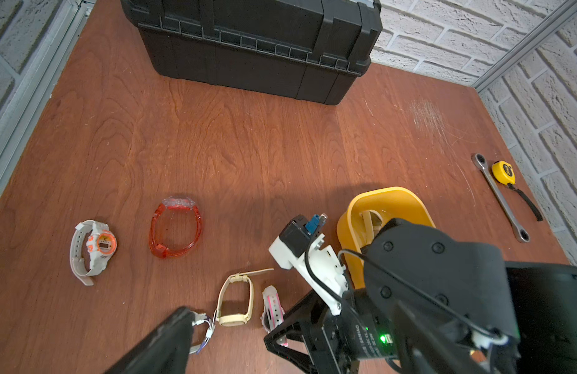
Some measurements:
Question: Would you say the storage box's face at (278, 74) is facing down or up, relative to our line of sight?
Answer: down

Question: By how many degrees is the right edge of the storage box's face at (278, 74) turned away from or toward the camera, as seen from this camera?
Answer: away from the camera by 2°

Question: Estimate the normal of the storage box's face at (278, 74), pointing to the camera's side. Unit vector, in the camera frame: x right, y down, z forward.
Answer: (0.06, 0.91, -0.41)

